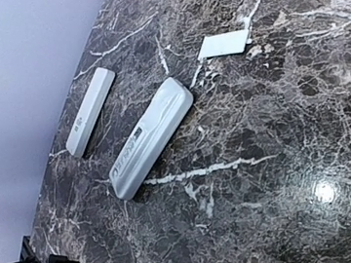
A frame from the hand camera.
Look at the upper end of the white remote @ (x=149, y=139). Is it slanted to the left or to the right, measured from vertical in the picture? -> To the right.
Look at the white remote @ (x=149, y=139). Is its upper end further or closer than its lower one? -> Closer.
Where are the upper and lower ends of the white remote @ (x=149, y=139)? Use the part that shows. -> (x=184, y=85) and (x=115, y=195)
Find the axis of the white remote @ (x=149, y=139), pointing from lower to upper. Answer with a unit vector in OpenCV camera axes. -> x=0.53, y=-0.81, z=-0.25
